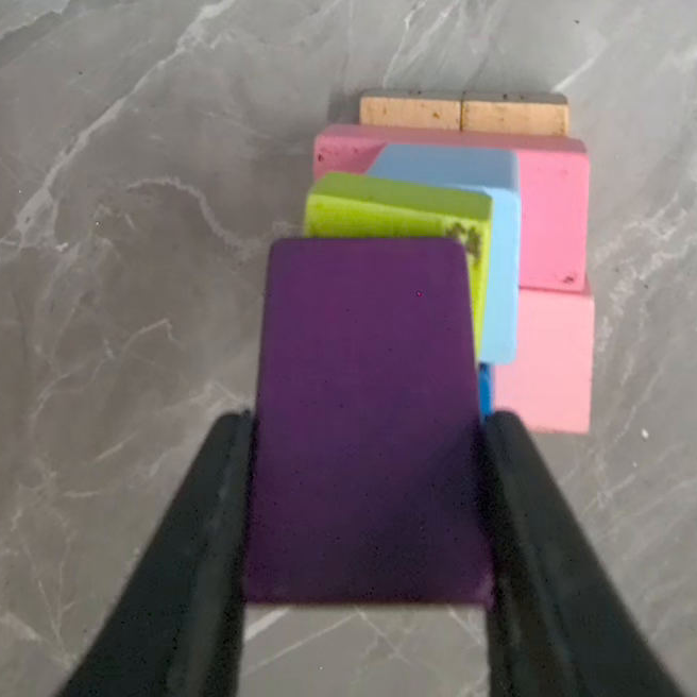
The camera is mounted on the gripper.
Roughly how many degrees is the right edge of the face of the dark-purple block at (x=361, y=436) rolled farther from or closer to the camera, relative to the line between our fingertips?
closer by 4°
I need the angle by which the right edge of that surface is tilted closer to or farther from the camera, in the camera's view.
closer by 4°
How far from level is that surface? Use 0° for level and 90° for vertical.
40°
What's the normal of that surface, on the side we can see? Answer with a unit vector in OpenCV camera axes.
x=-0.08, y=-0.23, z=-0.97
